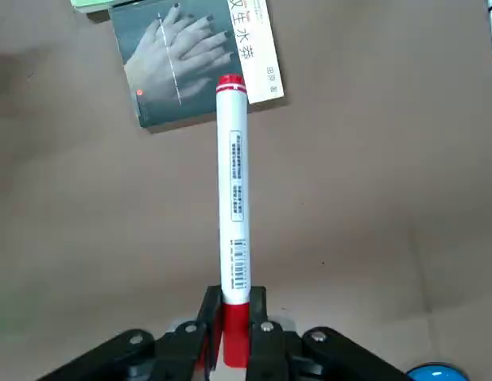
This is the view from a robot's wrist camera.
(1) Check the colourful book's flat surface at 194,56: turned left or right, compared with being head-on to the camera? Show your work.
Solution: Normal (right, down, forward): x=-0.07, y=0.15, z=-0.99
Result: left
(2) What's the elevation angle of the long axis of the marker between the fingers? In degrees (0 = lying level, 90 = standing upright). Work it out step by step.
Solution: Ends: lower 238,367; upper 231,74
Axis, upper to lower (right, down, forward): x=0.03, y=1.00, z=-0.07
Up: x=-0.05, y=0.18, z=-0.98
Result: 14°
